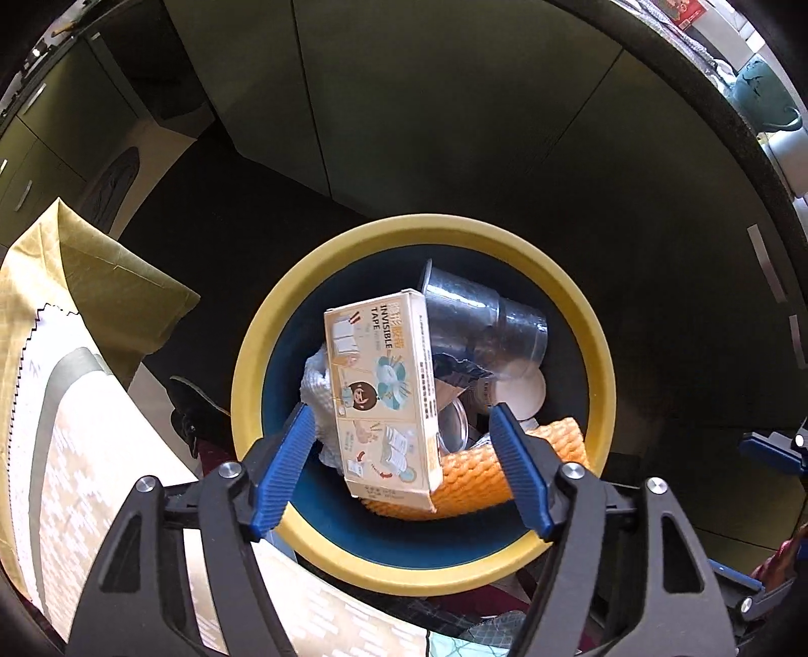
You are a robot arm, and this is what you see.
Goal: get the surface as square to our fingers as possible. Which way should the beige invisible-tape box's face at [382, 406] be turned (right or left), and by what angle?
turn it 27 degrees right
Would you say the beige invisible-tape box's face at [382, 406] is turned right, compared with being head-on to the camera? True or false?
false
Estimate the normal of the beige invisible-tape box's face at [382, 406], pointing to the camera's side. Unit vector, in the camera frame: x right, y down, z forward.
(-0.43, 0.00, -0.90)
